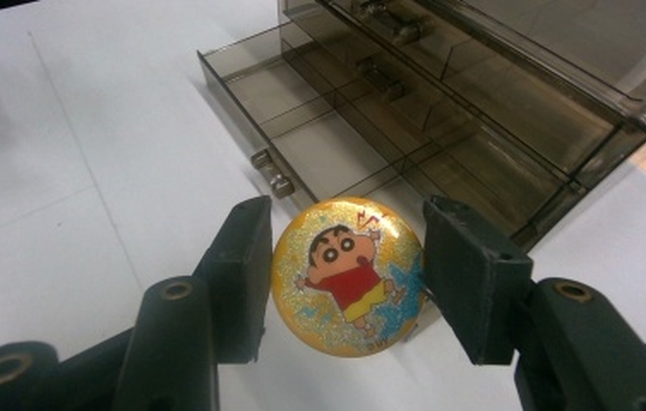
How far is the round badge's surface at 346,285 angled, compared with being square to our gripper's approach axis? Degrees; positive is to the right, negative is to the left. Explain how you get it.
Normal (right, down, forward): [-0.02, -0.18, -0.98]
Fingers: [-0.02, -0.31, 0.95]
Result: -3
